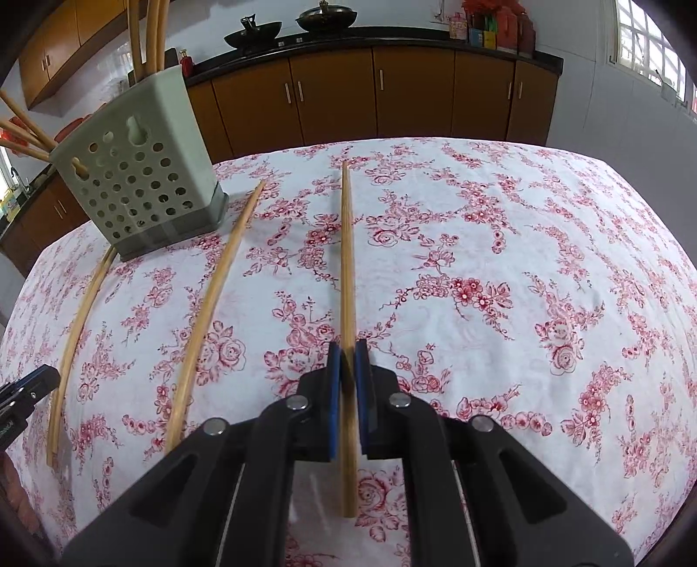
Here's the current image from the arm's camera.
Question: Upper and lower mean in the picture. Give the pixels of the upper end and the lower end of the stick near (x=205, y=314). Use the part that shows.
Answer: (x=264, y=179) and (x=171, y=455)

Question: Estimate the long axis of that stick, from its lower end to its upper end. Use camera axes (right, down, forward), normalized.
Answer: x=0.02, y=-0.78, z=0.62

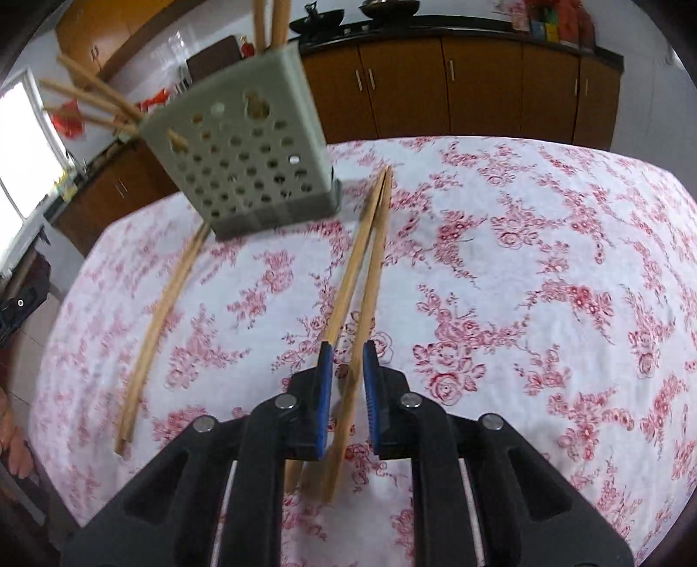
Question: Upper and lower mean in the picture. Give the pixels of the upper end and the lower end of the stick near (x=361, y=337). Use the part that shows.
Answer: (x=391, y=168) and (x=325, y=503)

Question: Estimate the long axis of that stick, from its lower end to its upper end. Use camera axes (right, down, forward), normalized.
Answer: x=0.20, y=-0.81, z=0.55

